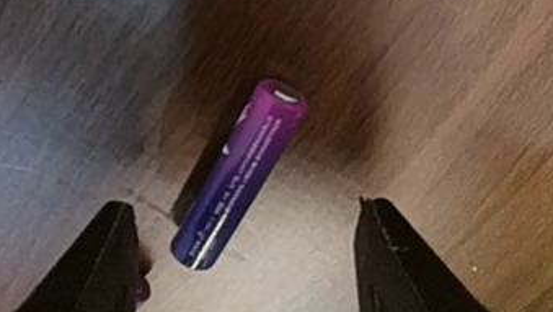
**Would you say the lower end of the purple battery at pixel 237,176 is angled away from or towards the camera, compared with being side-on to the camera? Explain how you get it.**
Ends: lower 185,265; upper 286,86
Axis, upper to lower (right, down, forward): (-0.44, 0.79, 0.43)
Result: away

